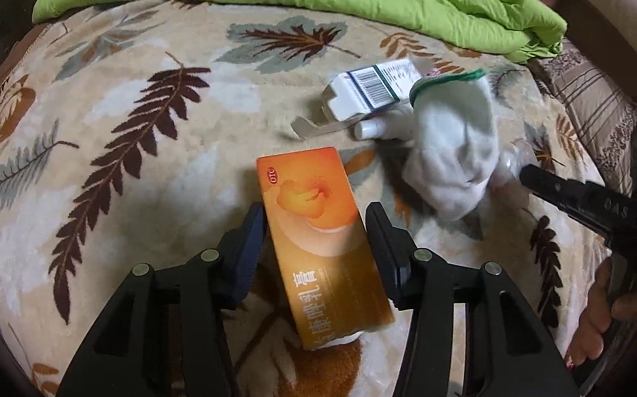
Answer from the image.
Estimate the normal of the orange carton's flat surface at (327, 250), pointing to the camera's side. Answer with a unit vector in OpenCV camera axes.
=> [0.13, -0.36, -0.92]
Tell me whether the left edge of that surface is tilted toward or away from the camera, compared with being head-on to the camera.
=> toward
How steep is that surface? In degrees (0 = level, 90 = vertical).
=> 4°
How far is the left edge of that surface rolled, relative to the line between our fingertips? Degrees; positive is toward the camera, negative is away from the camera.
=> 7
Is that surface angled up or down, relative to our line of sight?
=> up
